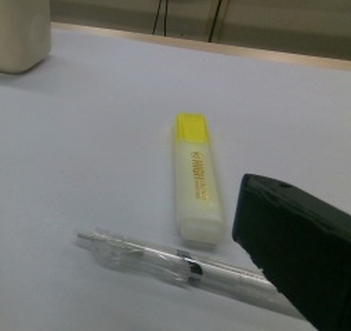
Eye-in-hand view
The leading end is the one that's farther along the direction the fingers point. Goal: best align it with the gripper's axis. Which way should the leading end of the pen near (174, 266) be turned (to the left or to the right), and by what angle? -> turn it right by 67 degrees
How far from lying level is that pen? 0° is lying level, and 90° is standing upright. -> 3 degrees
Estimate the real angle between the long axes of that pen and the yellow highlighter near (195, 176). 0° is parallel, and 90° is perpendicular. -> 81 degrees
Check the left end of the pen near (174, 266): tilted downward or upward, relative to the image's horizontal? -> up
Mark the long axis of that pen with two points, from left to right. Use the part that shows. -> (74, 237) and (304, 303)
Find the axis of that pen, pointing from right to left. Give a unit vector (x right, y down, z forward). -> (-0.98, -0.18, 0.02)
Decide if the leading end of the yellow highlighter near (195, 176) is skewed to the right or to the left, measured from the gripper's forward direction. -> right
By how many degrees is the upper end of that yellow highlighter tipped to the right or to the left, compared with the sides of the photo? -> left by 6 degrees
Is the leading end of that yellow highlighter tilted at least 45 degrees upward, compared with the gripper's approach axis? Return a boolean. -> false
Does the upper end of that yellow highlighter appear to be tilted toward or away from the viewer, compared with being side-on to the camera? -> away
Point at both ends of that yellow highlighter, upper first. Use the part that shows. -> (188, 112) and (202, 243)
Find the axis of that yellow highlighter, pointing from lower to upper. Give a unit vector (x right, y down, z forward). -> (-0.02, -0.63, 0.77)
